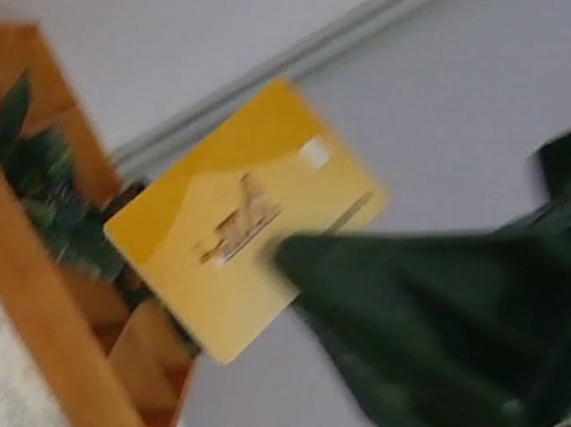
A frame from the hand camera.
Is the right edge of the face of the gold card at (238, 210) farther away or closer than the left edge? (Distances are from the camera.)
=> farther away
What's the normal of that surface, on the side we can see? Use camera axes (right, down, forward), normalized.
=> (0.55, -0.39, -0.74)
